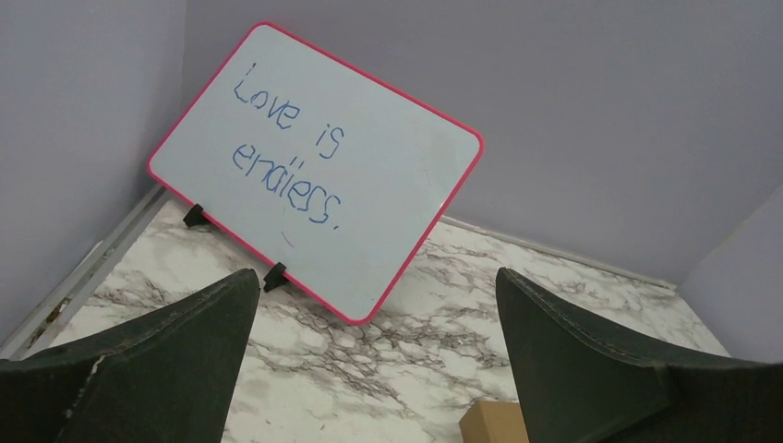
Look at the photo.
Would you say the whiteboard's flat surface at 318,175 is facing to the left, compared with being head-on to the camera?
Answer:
Yes
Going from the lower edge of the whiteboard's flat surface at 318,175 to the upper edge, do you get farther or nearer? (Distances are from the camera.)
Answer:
Farther
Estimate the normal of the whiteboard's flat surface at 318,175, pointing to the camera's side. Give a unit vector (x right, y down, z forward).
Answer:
[-0.16, -0.24, -0.96]
